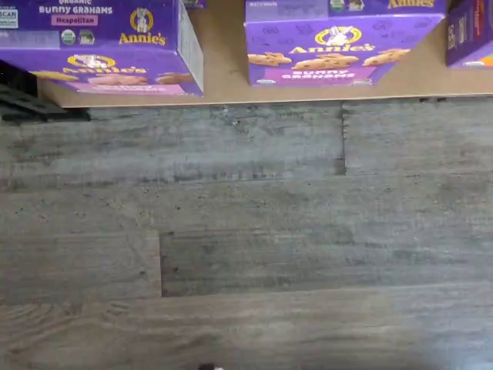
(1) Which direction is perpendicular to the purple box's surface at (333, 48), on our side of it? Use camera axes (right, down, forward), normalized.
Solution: [0.02, 1.00, -0.03]
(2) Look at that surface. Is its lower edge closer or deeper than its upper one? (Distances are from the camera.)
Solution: deeper
